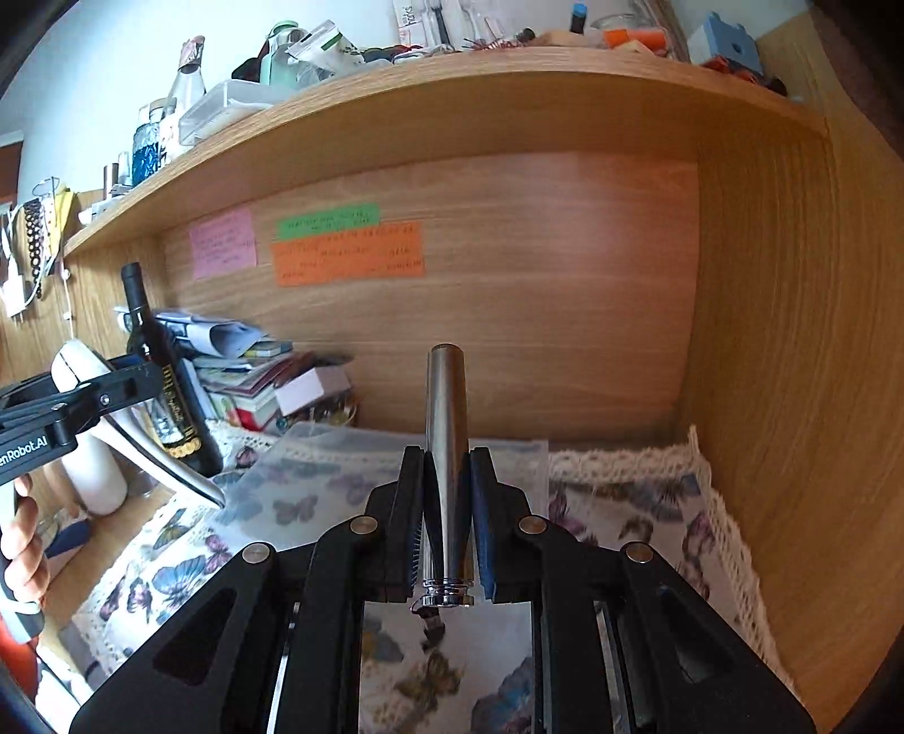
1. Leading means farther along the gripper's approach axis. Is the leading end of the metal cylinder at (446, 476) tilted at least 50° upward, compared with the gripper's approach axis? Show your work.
Ends: upper (447, 344); lower (445, 606)
Axis, lower to upper (right, down, forward): x=-0.01, y=-0.75, z=0.66
Fingers: x=-0.02, y=-0.24, z=0.97
Result: no
